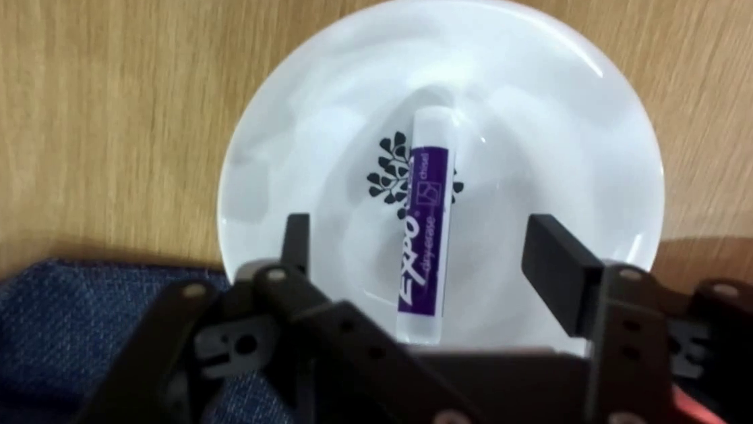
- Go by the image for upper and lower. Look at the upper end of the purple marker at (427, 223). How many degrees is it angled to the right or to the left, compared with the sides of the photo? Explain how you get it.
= Ends: upper (434, 106); lower (419, 344)
Result: to the right by 3°
